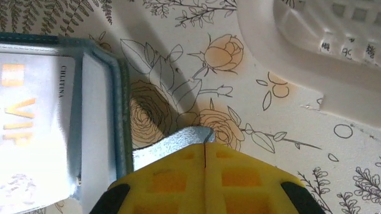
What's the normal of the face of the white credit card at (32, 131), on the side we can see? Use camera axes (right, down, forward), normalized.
[0.50, 0.34, -0.80]
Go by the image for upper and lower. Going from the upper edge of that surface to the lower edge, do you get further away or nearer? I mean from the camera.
further away
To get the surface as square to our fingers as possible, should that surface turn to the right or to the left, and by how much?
turn it left by 32 deg
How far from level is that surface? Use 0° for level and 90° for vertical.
57 deg
